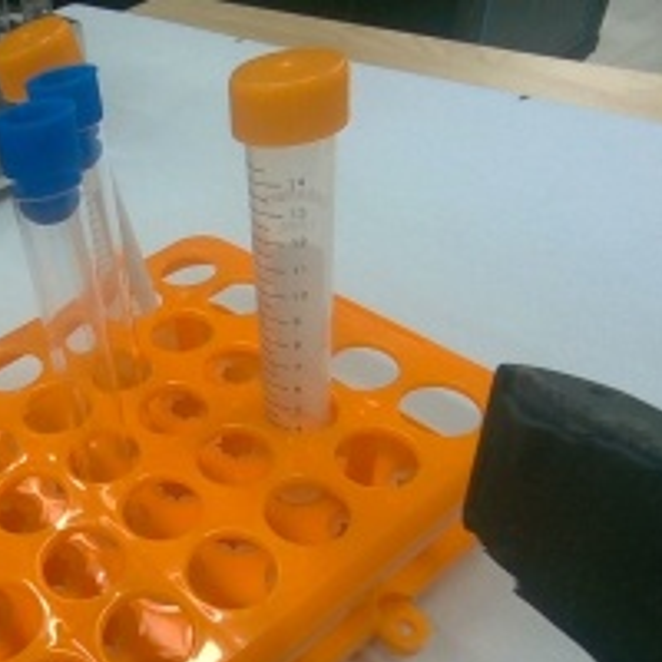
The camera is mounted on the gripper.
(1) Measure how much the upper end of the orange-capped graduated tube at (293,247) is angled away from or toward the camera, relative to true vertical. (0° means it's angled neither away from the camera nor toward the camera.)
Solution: 2° away
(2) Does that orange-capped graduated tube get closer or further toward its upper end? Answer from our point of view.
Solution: Closer
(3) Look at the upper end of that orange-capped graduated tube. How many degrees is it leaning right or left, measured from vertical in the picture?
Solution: 1° left
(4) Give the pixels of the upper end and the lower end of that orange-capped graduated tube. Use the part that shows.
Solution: (289,50) and (296,428)
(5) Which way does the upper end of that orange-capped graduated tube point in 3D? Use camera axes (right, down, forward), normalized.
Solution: [0.01, -0.79, -0.61]
